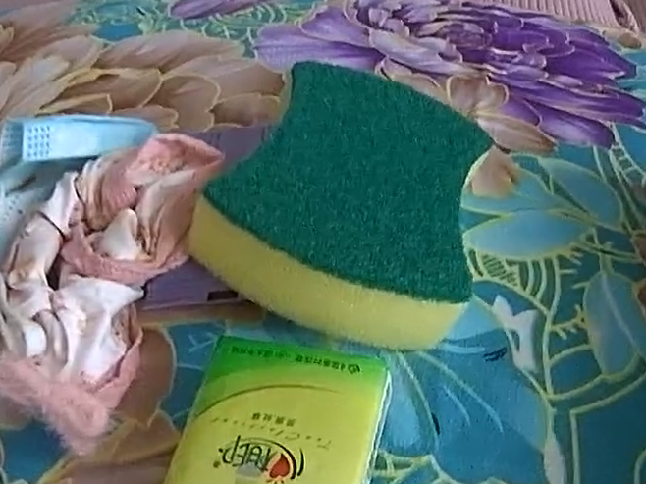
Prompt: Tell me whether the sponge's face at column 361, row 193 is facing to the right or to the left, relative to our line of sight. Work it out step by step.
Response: Normal (right, down, forward): x=0.23, y=-0.65, z=-0.72
Result: Right.

